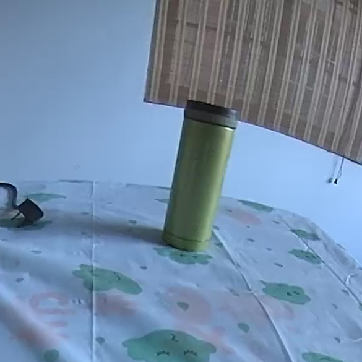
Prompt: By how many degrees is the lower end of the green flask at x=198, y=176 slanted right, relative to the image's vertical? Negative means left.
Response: -9

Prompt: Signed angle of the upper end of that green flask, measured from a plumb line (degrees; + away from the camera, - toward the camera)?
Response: 1

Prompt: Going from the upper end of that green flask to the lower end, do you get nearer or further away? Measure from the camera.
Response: Further away

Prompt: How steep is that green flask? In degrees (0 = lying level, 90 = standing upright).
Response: 87 degrees

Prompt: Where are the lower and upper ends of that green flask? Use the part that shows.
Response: x=185, y=250 and x=209, y=103

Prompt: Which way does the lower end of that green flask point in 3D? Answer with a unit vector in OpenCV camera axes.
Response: [-0.15, 0.97, 0.21]

